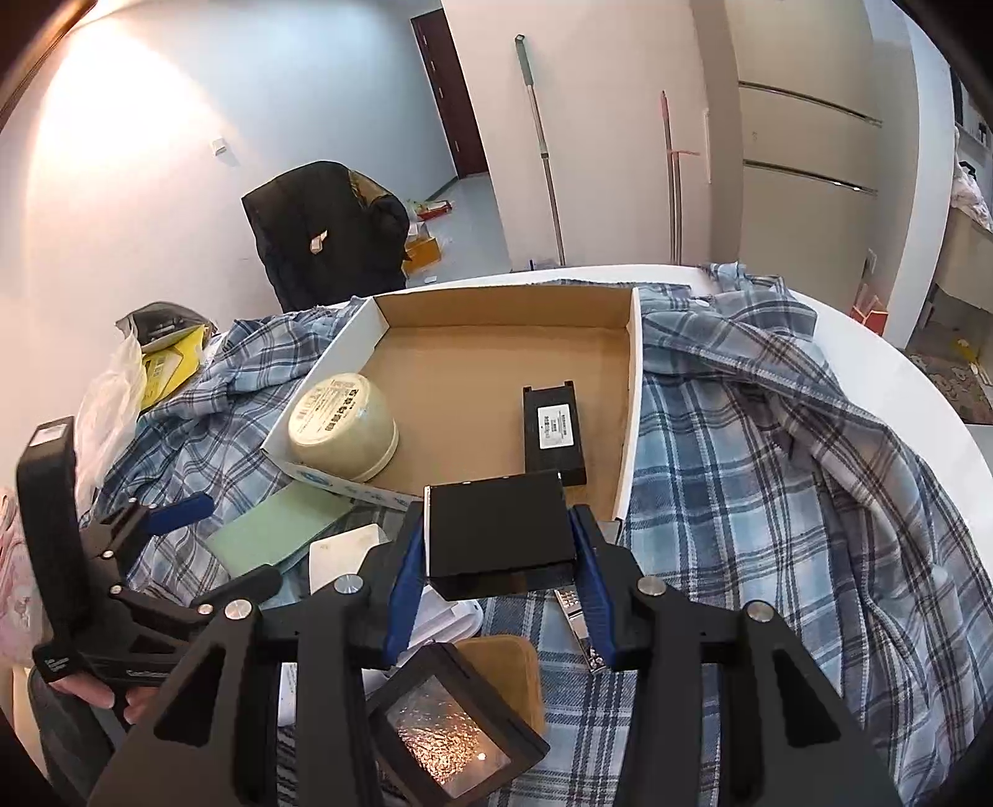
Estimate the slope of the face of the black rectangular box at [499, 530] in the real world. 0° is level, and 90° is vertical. 7 degrees.
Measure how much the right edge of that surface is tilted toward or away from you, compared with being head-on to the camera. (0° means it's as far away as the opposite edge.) 6 degrees toward.
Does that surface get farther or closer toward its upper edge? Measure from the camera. Farther.
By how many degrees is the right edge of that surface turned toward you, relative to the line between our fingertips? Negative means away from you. 6
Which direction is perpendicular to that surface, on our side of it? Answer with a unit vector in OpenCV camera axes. [-0.10, -0.72, -0.69]
